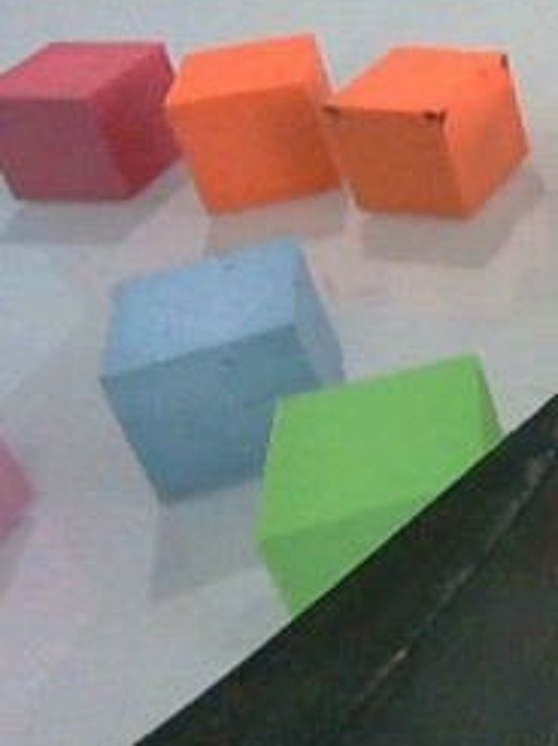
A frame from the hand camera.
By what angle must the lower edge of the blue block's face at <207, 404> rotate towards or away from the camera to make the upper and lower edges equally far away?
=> Turn it 39 degrees towards the camera
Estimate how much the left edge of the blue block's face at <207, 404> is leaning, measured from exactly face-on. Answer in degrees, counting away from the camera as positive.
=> -1
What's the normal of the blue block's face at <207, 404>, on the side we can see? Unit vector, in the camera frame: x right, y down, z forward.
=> [0.05, 0.62, -0.78]
